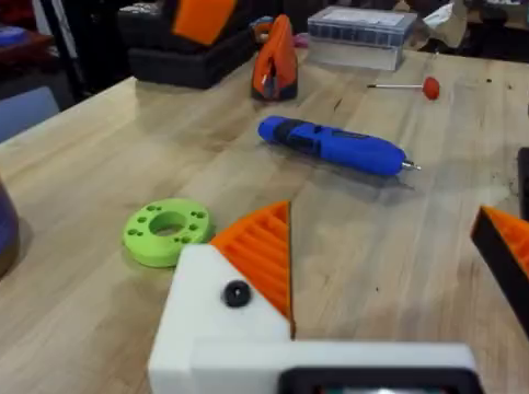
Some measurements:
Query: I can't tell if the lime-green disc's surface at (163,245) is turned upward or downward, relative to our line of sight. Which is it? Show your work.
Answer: Normal (right, down, forward): x=-0.06, y=-0.79, z=-0.61
Result: up
